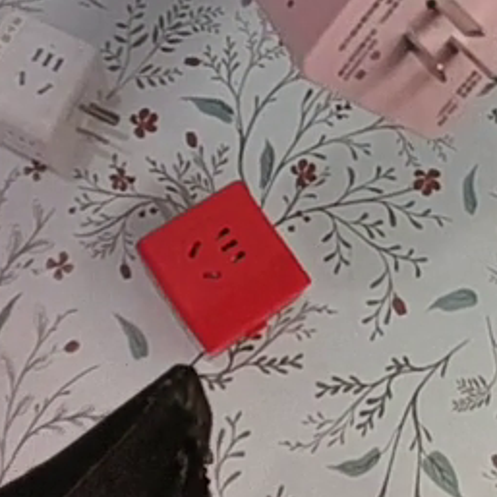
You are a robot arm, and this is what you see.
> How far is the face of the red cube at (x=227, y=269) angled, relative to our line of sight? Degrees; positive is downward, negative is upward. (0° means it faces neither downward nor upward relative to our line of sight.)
-11
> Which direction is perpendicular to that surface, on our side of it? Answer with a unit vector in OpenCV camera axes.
(0.07, -0.22, -0.97)
